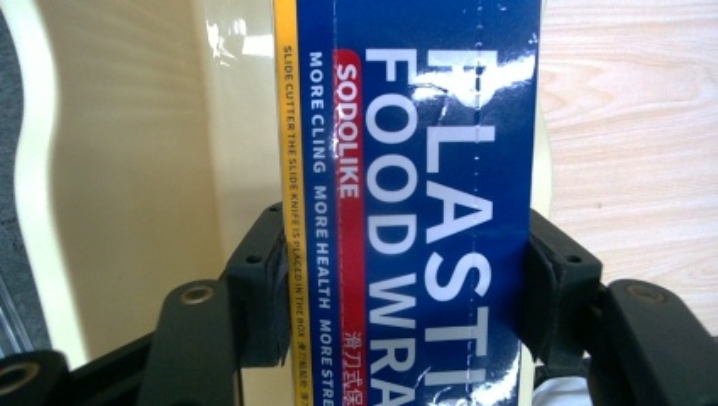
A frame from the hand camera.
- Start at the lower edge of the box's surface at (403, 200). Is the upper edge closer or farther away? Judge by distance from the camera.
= Closer.
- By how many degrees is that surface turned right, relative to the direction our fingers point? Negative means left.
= 3
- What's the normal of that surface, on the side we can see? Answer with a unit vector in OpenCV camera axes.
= (0.06, 0.20, -0.98)
